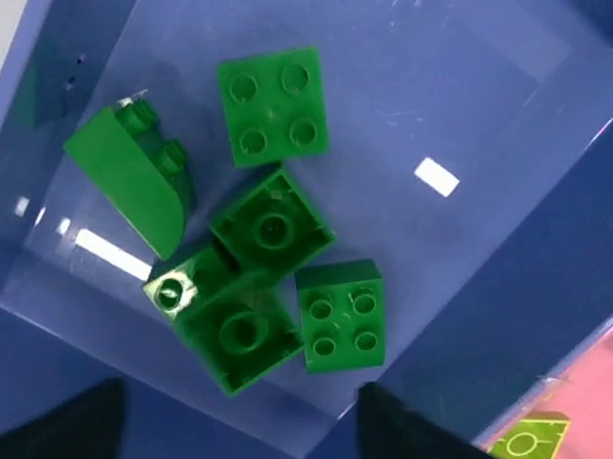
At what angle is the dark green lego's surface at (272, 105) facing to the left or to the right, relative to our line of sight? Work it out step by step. Normal (right, down, forward): (0.07, 0.24, -0.97)
Result: 1° to the right.
